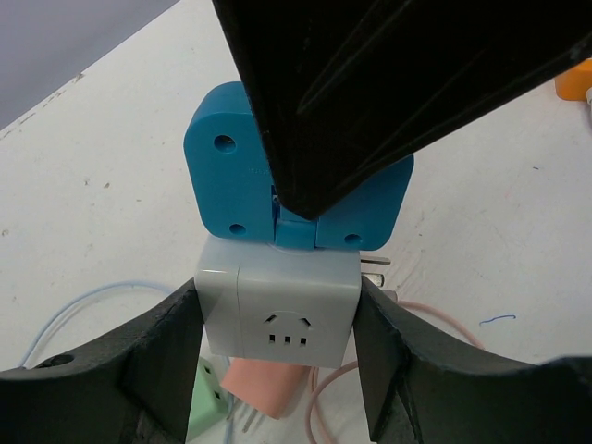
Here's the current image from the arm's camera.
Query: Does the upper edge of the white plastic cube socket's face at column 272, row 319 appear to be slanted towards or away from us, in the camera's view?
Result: Towards
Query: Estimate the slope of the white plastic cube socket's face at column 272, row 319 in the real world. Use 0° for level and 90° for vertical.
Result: 69°
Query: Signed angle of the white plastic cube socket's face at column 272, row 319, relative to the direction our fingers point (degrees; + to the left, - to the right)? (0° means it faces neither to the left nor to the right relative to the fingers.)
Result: 5
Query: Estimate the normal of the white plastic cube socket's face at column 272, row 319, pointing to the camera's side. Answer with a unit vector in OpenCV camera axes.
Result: (-0.09, 0.61, -0.79)
